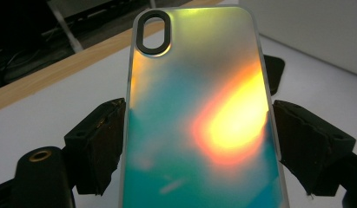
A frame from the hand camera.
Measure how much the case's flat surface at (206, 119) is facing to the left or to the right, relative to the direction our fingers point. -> To the right by 1°
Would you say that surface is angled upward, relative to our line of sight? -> Yes
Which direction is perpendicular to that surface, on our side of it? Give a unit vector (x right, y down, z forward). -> x=0.00, y=-0.25, z=-0.97
